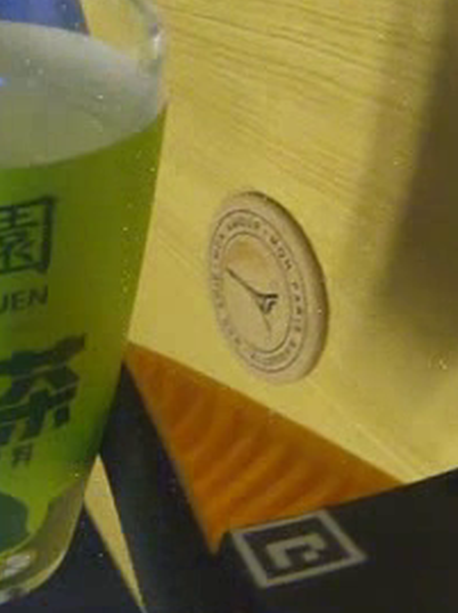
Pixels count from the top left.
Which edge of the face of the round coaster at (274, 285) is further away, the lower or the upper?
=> the lower edge
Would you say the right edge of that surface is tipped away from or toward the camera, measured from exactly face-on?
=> toward the camera
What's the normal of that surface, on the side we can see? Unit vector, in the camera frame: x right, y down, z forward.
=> [-0.84, 0.31, -0.45]
